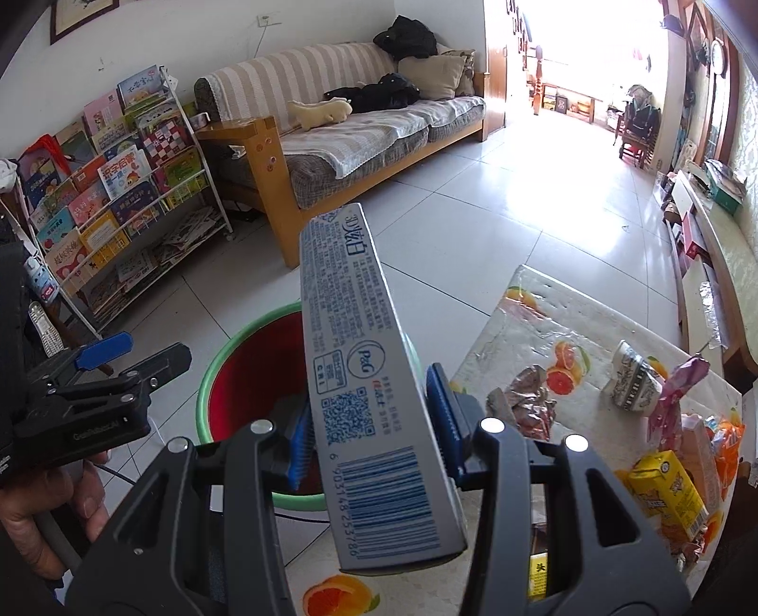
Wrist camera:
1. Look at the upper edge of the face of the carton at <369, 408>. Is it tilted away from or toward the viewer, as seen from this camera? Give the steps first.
Normal (right, down, forward): x=-0.34, y=-0.50, z=-0.79
Result: away
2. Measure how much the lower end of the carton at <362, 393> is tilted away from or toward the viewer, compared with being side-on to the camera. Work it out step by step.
Ends: lower <405, 572>; upper <327, 207>
Axis, upper to lower (right, down, forward): x=0.22, y=0.78, z=-0.59
Result: toward by 32°
